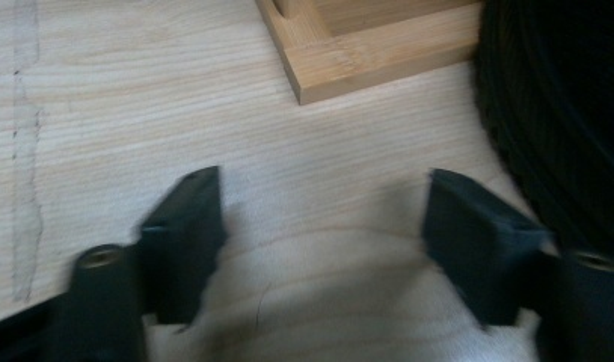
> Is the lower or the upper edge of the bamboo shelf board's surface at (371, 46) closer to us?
Lower
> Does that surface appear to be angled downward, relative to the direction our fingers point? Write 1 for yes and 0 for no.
0
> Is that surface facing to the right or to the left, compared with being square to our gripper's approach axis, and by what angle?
0 degrees
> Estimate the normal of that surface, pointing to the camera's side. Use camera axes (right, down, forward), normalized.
[0.04, -0.40, -0.91]
